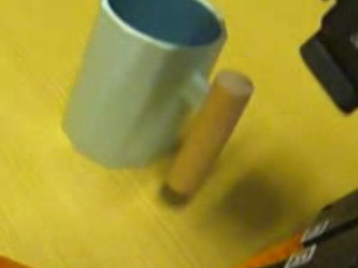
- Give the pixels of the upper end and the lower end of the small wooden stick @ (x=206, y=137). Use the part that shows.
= (x=238, y=72) and (x=169, y=201)
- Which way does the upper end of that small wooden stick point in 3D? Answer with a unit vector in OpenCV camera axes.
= x=0.33, y=-0.73, z=-0.60
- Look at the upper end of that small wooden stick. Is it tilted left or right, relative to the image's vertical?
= Right
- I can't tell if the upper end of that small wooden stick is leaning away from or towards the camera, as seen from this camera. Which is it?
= Towards the camera
